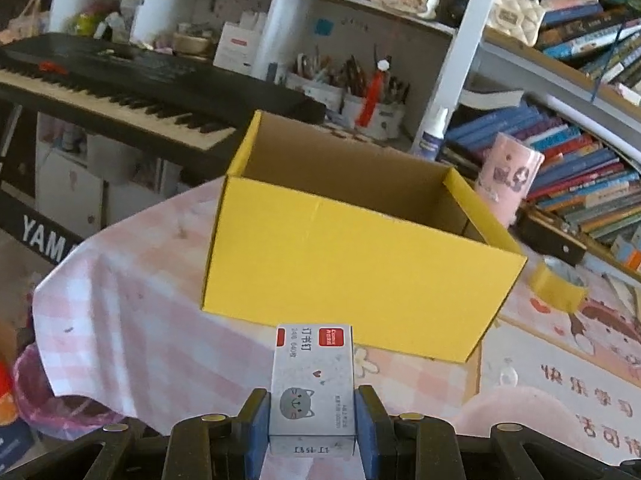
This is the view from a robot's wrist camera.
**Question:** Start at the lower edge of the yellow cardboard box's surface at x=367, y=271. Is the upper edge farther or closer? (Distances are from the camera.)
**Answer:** closer

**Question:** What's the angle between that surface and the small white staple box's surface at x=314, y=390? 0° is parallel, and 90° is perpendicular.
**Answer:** 90°

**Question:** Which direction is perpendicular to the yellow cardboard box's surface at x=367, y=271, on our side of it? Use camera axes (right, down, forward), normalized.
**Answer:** (0.02, 0.49, -0.87)

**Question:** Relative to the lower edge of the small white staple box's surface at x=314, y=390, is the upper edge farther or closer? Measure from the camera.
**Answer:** farther

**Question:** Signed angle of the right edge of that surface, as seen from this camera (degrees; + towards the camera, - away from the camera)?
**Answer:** 2

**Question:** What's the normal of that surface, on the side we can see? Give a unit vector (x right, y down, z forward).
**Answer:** (-0.02, -0.87, -0.48)

